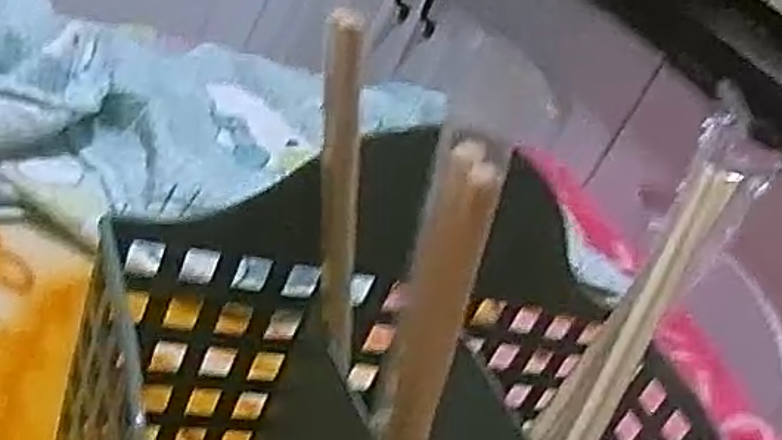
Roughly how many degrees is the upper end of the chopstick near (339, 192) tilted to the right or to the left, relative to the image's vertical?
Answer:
To the right by 1°.
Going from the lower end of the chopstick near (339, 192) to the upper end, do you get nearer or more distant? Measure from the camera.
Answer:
Nearer.
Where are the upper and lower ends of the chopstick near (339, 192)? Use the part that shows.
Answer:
(345, 9) and (335, 375)
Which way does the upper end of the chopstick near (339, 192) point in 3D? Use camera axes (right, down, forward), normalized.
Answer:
x=0.05, y=-0.88, z=-0.47
